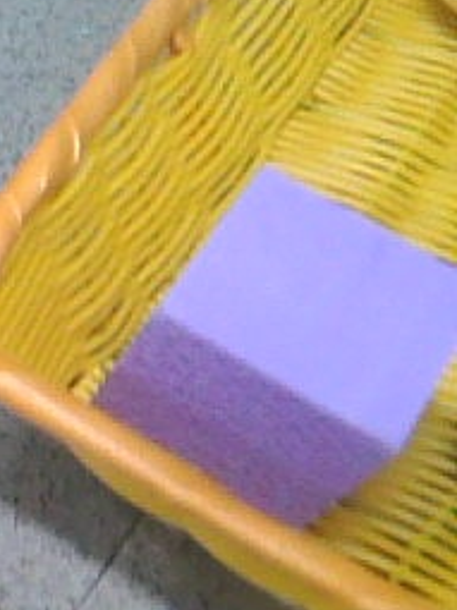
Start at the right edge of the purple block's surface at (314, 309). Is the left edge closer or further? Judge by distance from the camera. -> closer
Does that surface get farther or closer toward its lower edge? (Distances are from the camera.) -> closer
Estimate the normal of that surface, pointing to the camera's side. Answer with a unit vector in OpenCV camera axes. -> [0.38, -0.56, -0.74]
